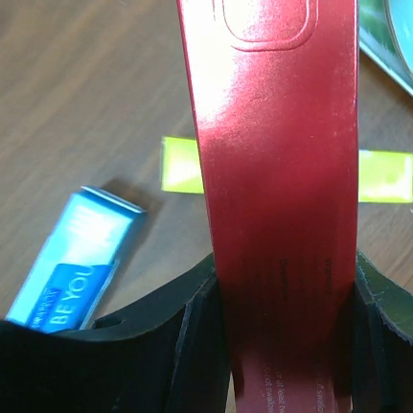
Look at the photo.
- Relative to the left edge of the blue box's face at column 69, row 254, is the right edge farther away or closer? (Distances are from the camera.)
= closer
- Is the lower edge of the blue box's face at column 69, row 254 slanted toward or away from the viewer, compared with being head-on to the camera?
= away
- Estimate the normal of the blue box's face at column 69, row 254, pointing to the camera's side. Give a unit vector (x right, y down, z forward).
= x=-0.10, y=0.15, z=-0.98
